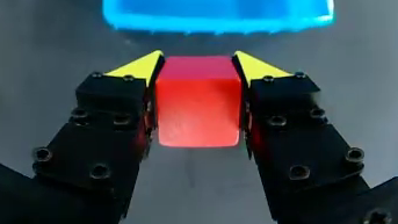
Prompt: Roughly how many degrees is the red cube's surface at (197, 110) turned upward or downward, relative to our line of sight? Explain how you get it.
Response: Normal (right, down, forward): (0.04, 0.46, -0.89)
Result: down by 27°

